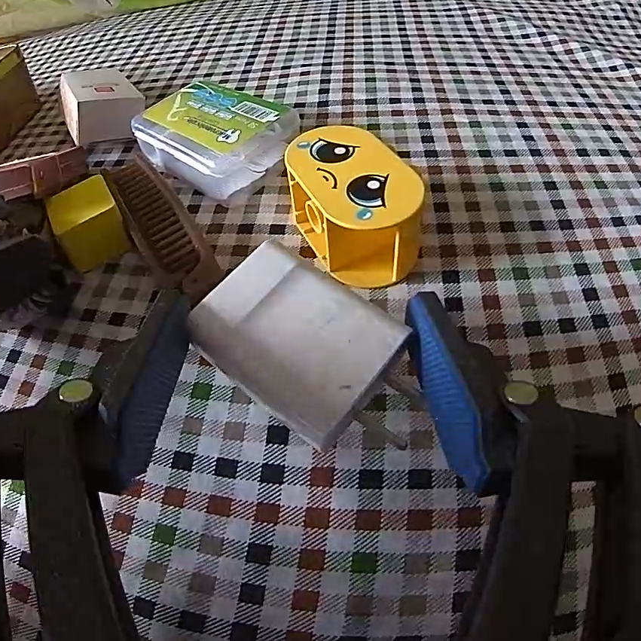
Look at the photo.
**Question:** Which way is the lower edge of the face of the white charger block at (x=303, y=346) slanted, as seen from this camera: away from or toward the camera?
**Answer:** toward

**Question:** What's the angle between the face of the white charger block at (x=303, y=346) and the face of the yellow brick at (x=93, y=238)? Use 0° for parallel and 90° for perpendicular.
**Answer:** 80 deg

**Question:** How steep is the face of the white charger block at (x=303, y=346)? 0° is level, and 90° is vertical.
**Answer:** 8 deg

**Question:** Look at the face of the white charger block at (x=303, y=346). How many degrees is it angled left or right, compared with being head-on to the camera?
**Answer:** 4 deg left

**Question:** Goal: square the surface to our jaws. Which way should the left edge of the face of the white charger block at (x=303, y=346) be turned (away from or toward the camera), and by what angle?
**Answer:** turn it 4 deg toward the camera

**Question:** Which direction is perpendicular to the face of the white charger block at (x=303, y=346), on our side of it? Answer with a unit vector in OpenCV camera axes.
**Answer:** x=-0.03, y=-0.42, z=-0.91

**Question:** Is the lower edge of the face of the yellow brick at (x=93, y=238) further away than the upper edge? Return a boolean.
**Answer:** true

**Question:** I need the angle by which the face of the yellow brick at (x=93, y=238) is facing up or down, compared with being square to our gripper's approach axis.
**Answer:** 19 deg down

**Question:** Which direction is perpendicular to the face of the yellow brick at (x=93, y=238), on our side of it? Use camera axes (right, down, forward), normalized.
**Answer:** x=0.52, y=0.68, z=-0.52

